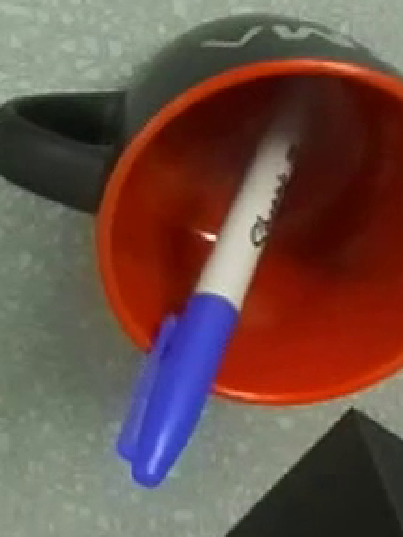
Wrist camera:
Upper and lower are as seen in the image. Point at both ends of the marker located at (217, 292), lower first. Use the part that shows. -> (134, 481) and (302, 98)
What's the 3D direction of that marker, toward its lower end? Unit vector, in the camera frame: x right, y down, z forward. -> [-0.35, 0.79, -0.51]
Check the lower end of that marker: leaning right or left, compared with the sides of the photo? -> left
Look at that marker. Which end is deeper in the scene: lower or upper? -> upper
